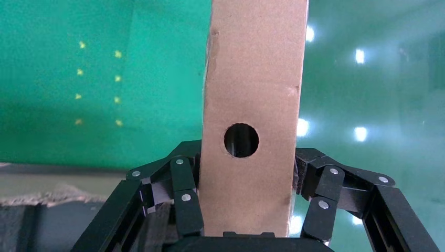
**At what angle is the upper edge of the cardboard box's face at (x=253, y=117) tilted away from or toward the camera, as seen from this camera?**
Toward by 2°.

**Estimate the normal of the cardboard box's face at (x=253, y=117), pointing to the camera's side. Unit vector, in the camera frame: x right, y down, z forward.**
x=-0.05, y=0.08, z=-1.00

